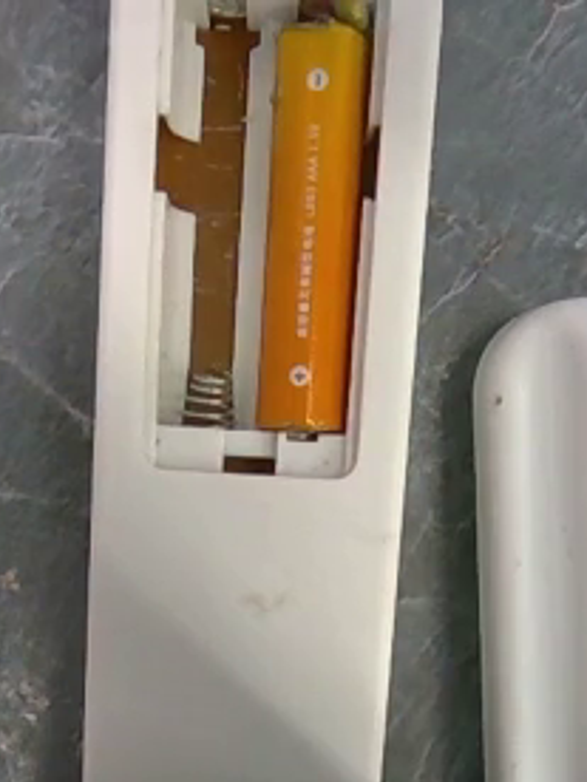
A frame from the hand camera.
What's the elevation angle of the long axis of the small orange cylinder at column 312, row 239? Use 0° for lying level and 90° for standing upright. 1°.
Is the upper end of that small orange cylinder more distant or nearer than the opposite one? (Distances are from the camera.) More distant.
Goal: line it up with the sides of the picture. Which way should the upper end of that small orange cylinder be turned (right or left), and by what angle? Turn it left by 2°.
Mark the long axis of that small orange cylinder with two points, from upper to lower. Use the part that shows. column 320, row 23 and column 305, row 431
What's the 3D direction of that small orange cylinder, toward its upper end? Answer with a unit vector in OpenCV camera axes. (0.03, -0.99, 0.10)
